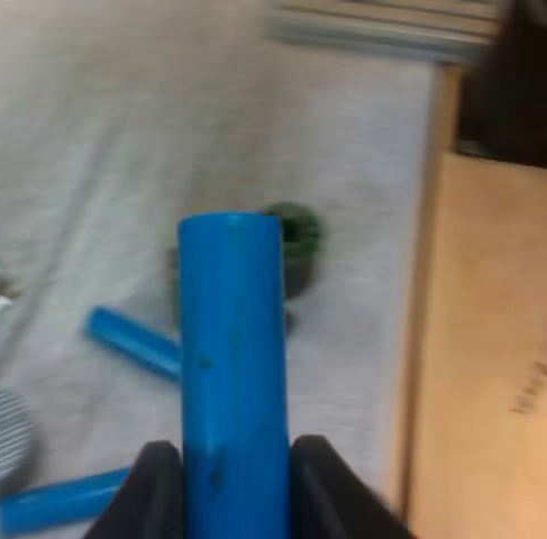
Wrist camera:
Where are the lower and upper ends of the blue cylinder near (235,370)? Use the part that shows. (241,538) and (230,213)
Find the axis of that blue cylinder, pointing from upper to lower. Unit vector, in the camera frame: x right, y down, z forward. [0.04, 0.99, -0.12]
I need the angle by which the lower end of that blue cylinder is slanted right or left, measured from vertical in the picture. 2 deg right
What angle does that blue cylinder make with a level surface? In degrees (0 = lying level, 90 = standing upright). 27 deg
